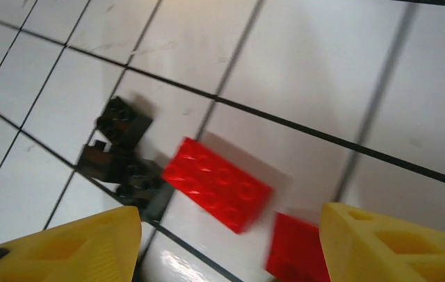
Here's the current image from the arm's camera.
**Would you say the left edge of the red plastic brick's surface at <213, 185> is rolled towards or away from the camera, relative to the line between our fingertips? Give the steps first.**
Normal (right, down, forward): [-0.40, -0.18, -0.90]
Line between the fingertips: [1.00, -0.02, -0.02]
Result: away from the camera

